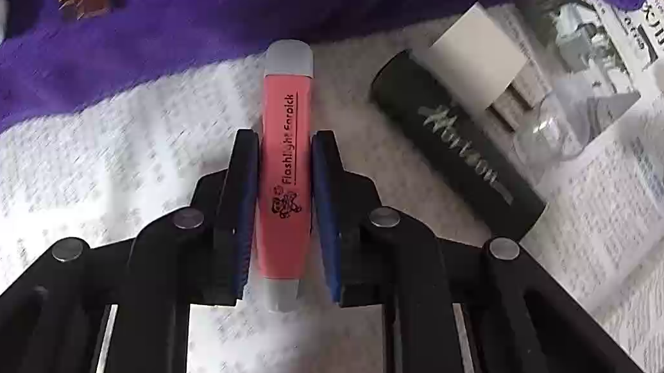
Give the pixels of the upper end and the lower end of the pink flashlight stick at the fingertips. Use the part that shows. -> (287, 40) and (280, 299)
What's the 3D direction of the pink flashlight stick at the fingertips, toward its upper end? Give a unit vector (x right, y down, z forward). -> x=-0.01, y=-1.00, z=0.08
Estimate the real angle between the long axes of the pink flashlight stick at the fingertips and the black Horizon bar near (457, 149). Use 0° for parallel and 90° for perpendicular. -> 41 deg
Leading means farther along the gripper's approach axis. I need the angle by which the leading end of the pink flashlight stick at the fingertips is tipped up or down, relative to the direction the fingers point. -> 49 deg up
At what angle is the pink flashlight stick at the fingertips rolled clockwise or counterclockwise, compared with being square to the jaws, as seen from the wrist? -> 2 deg clockwise
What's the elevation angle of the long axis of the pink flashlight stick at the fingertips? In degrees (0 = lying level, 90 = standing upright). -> 0 deg
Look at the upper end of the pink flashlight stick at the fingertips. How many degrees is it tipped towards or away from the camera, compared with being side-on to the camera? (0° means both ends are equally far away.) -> 7 deg away from the camera
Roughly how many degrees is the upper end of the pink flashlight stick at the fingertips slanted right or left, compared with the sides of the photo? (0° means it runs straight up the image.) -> 1 deg right
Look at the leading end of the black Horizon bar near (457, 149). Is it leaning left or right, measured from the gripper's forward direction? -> Left
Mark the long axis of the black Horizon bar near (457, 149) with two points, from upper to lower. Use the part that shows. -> (381, 68) and (530, 231)
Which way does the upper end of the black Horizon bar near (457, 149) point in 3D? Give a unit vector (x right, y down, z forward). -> x=-0.66, y=-0.75, z=-0.04
